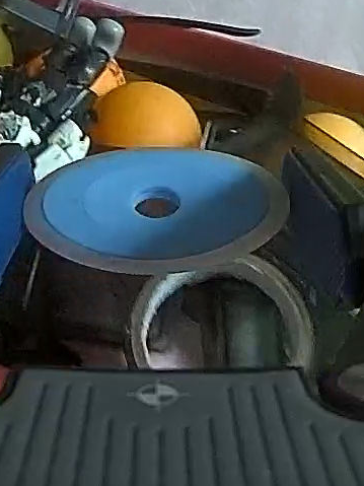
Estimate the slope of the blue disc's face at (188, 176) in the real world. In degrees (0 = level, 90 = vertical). 15°
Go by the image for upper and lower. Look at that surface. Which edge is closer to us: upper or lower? Lower
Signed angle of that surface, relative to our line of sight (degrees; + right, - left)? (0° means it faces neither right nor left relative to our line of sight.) 2
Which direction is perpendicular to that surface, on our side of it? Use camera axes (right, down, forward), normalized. [0.02, -0.44, -0.90]
